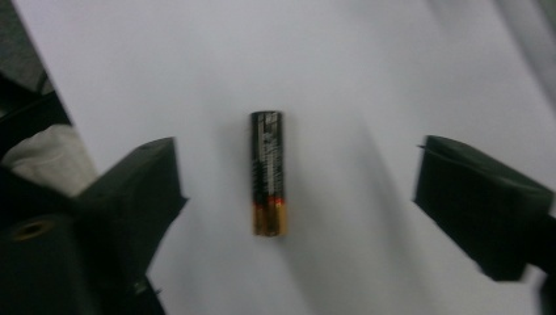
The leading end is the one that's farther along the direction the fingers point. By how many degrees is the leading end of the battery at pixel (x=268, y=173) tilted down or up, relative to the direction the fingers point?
Up by 74 degrees.

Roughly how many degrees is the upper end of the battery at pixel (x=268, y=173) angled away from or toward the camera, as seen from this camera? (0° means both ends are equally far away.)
Toward by 5 degrees.

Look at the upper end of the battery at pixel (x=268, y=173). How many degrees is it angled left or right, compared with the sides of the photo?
Left by 2 degrees.

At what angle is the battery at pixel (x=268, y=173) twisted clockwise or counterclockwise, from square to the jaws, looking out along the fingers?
Counterclockwise by 3 degrees.

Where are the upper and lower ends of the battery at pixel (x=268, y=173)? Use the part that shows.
(x=265, y=111) and (x=270, y=236)

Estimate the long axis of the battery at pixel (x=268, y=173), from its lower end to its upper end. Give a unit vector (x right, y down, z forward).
(-0.04, -1.00, -0.03)

